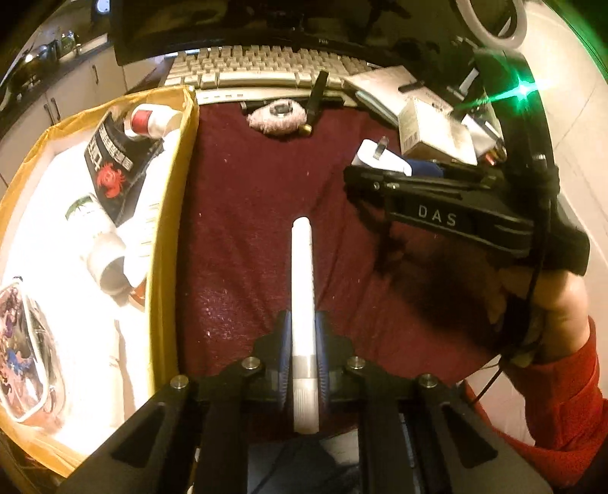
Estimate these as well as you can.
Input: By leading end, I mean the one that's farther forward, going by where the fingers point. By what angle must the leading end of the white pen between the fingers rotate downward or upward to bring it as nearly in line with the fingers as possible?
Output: turn it 39° down
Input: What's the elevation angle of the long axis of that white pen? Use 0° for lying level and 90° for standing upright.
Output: 8°
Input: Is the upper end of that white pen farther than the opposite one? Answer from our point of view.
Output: yes
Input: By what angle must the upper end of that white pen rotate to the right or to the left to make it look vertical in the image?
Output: turn it 2° right
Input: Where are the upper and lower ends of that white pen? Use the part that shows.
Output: column 300, row 216 and column 307, row 433
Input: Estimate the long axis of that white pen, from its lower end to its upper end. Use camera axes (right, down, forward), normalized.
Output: [-0.03, -0.79, 0.61]
